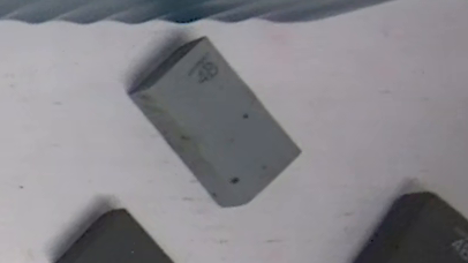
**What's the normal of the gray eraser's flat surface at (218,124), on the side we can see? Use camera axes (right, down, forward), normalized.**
x=0.65, y=-0.17, z=-0.74

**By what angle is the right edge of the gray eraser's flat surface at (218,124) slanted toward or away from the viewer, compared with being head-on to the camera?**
Away by 40°.

